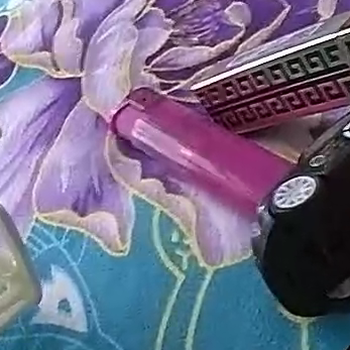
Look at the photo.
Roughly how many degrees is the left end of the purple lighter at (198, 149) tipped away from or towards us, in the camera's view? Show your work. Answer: Ends: left (121, 100); right (276, 198)
Axis, right to left (right, down, forward): (-0.61, -0.40, 0.68)
Result: Away by 43 deg.
